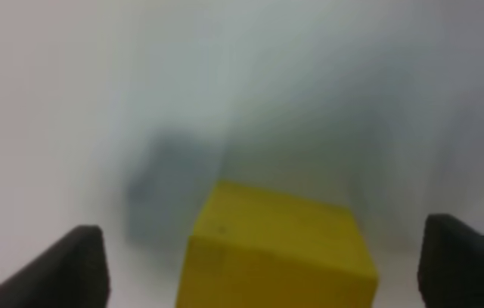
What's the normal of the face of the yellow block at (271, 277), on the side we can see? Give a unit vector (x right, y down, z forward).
(-0.06, 0.17, -0.98)

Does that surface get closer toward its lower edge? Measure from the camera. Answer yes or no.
No

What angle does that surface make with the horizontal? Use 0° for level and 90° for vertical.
2 degrees

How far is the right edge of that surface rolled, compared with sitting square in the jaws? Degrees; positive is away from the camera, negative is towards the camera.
-5

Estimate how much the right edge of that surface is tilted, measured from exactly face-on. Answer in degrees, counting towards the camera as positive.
0

